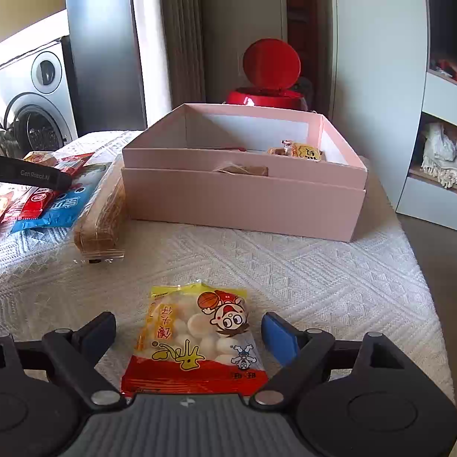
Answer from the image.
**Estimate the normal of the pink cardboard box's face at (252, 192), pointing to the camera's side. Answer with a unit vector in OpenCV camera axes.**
x=-0.14, y=0.53, z=-0.84

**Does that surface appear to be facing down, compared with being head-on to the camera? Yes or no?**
yes

